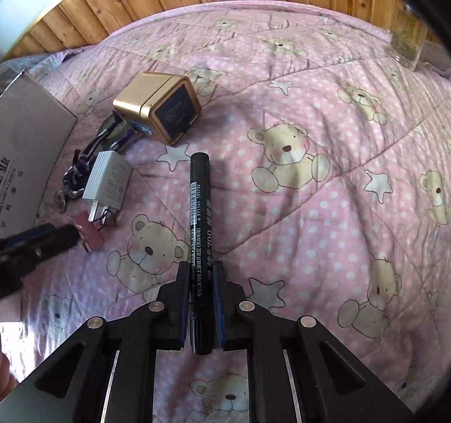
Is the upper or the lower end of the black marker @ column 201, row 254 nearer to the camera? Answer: lower
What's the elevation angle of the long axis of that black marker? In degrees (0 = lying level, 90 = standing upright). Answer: 2°
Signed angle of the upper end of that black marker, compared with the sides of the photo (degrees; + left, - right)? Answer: 1
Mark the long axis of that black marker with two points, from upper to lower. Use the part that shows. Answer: column 200, row 152 and column 201, row 354
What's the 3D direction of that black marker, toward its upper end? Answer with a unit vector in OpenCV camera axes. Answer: x=-0.05, y=-0.94, z=0.33
